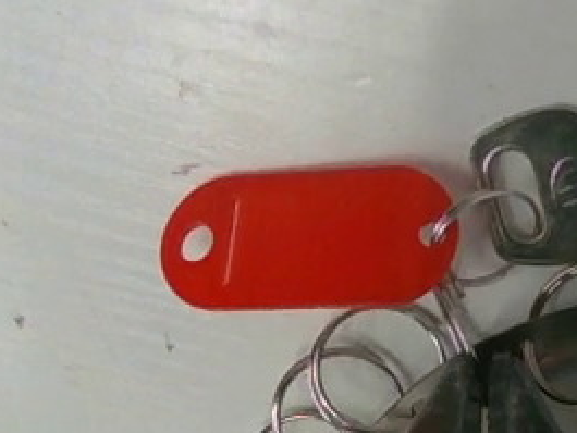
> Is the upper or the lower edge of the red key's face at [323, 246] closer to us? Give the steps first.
Normal (right, down, forward): (-0.37, 0.30, -0.88)
Result: the upper edge
